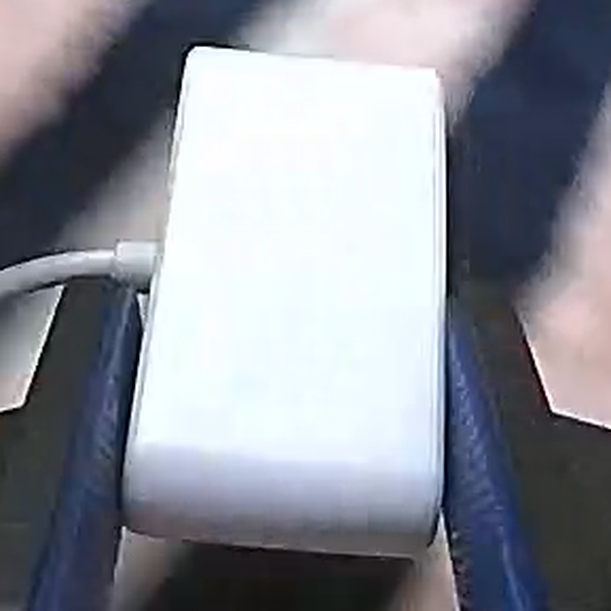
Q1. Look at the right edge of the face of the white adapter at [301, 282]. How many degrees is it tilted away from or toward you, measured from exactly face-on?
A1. Away by 5°.

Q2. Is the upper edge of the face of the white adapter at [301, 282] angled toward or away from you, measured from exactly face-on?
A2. Away.

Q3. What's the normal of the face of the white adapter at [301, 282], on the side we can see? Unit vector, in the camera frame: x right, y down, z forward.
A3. x=0.07, y=-0.51, z=-0.86

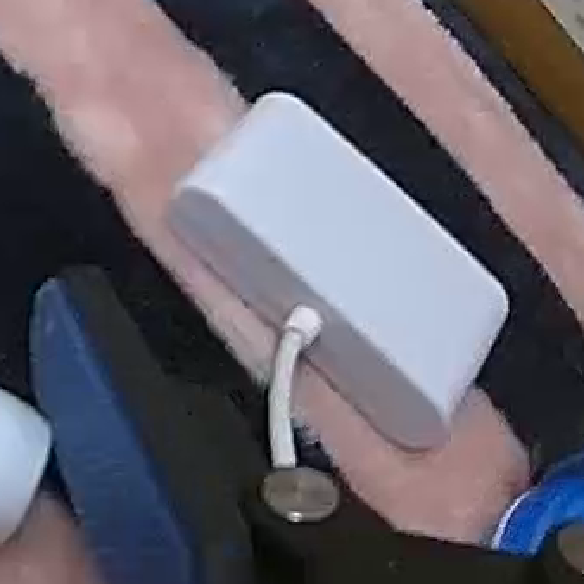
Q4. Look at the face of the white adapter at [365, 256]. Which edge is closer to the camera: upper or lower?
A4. Lower.

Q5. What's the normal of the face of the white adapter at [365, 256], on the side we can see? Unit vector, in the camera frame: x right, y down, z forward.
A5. x=0.48, y=-0.42, z=-0.77

